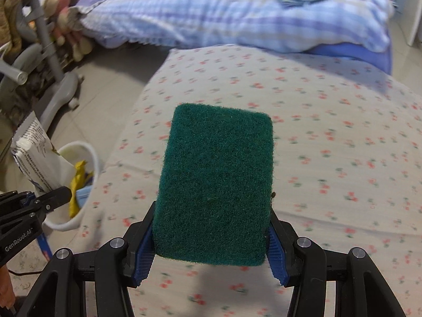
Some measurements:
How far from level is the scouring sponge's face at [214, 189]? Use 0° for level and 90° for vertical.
19 degrees

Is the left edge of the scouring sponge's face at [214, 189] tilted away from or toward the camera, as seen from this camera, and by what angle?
Toward by 2 degrees

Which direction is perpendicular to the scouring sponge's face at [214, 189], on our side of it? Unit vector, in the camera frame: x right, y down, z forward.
(0.02, -0.21, -0.98)

